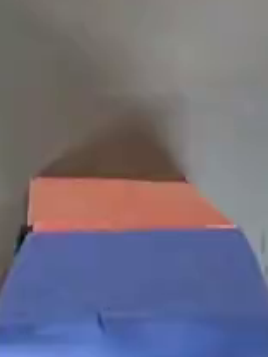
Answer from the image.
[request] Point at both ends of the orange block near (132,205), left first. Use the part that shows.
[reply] (29,200) and (233,211)
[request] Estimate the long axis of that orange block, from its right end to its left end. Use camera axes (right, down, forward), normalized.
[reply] (-0.98, -0.06, -0.20)
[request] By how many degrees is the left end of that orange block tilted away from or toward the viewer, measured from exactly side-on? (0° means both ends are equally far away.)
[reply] 12 degrees toward
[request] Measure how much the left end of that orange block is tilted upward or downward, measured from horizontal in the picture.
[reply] 3 degrees up
